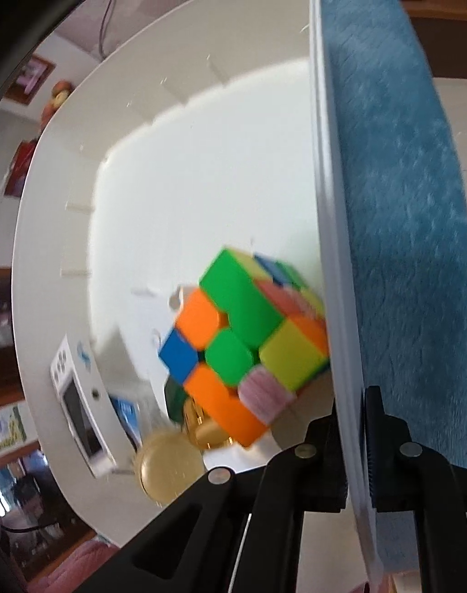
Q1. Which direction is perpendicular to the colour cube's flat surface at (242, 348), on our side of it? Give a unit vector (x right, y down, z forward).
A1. [-0.51, 0.01, -0.86]

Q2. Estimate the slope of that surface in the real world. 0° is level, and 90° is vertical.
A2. 1°

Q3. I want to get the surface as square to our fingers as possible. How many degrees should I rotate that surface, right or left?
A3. turn it right by 5°

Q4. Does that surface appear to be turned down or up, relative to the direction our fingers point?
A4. up

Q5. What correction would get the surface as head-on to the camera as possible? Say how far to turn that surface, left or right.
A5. turn it right by 29°

